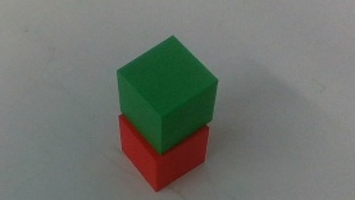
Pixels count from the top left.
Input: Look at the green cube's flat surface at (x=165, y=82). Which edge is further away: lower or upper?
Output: the upper edge
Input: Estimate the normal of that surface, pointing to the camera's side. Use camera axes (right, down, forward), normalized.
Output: (0.03, -0.59, -0.81)
